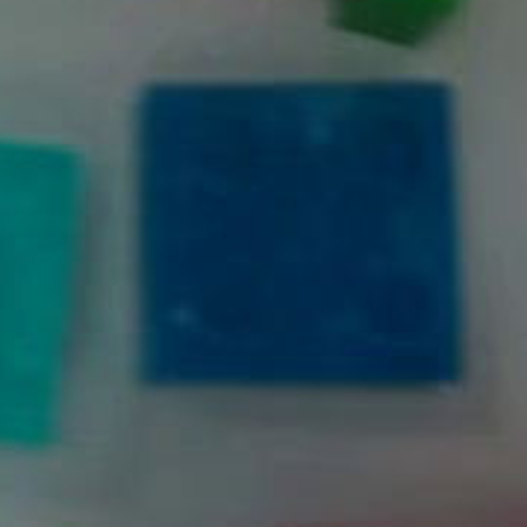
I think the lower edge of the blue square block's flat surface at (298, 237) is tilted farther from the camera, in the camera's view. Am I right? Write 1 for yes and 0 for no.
0
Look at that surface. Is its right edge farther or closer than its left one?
Farther.
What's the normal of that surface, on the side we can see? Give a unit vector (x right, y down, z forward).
x=0.24, y=-0.13, z=-0.96
